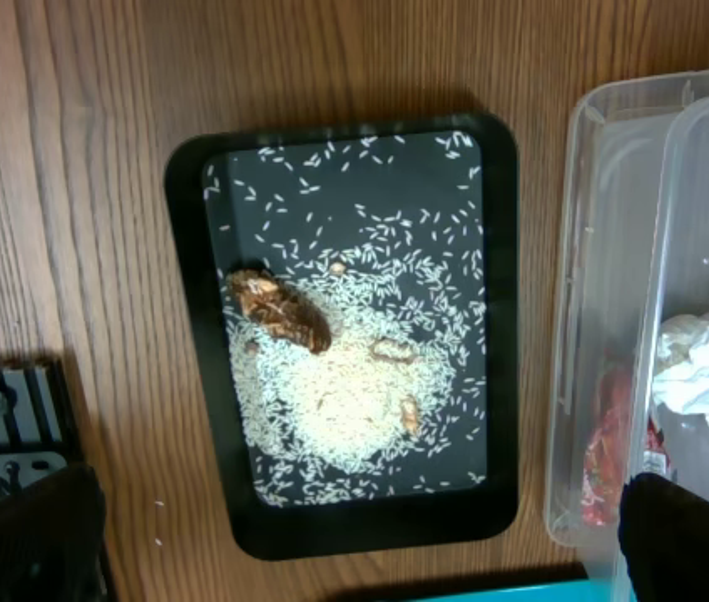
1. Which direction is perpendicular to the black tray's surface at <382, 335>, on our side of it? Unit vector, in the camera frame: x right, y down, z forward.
x=0.03, y=0.31, z=-0.95
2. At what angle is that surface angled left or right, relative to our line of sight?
5° right.
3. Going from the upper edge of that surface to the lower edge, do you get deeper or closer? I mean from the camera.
Deeper.
